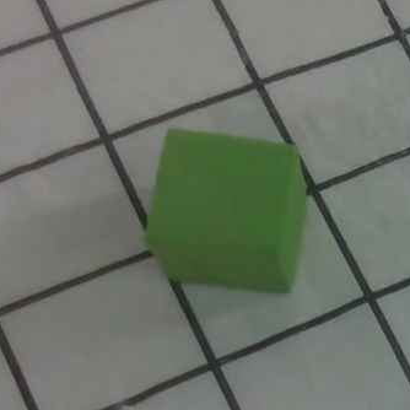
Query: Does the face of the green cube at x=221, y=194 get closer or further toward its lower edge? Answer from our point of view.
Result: closer
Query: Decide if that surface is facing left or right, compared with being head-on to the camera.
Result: left
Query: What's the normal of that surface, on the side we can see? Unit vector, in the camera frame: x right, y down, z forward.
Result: [-0.16, -0.39, -0.91]
